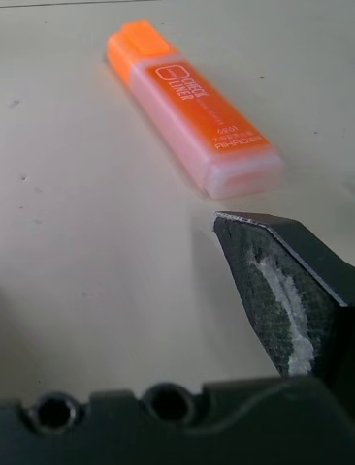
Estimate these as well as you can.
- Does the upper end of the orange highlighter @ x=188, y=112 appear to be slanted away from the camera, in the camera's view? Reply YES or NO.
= YES
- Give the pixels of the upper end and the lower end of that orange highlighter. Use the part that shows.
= x=117, y=30 and x=260, y=195
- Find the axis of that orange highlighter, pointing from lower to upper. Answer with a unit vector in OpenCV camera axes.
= [-0.43, -0.75, 0.50]
